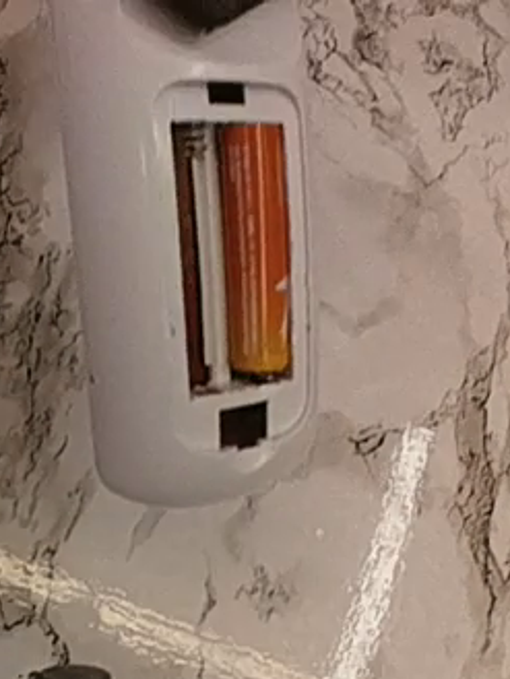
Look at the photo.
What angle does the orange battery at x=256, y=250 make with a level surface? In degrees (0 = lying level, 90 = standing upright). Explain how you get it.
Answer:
Ends: upper x=248, y=123; lower x=260, y=376
Axis, lower to upper (right, down, forward): [-0.01, -0.98, -0.19]
Up: [0.25, -0.40, -0.88]
Result: 34 degrees
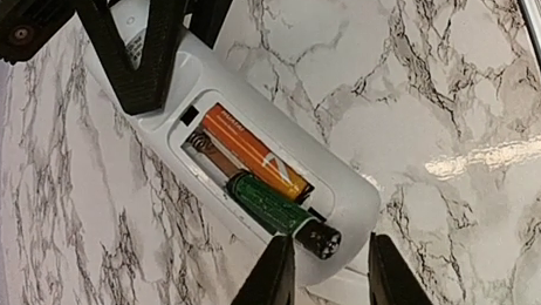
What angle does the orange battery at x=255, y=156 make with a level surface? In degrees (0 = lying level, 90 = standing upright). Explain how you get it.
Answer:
Ends: right x=306, y=197; left x=207, y=112
Axis, left to right (right, down, forward): [0.74, 0.63, -0.24]
Up: [-0.49, -0.07, -0.87]
Result: 12 degrees
